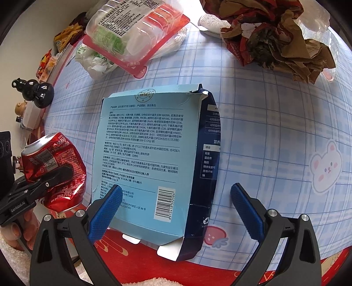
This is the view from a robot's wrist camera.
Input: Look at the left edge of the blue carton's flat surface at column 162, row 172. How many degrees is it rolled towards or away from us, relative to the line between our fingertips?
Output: 12° away from us.
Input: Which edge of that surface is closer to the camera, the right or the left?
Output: The right edge.
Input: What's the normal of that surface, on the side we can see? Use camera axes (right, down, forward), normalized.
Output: x=-0.21, y=-0.16, z=-0.97
